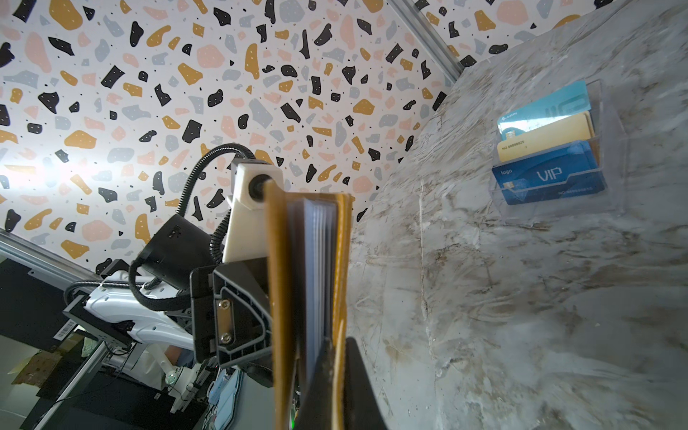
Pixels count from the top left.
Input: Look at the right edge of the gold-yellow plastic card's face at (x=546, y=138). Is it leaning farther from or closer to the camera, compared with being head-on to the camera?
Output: Closer.
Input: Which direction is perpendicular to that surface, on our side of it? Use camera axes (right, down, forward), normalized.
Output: x=-0.88, y=-0.04, z=-0.47
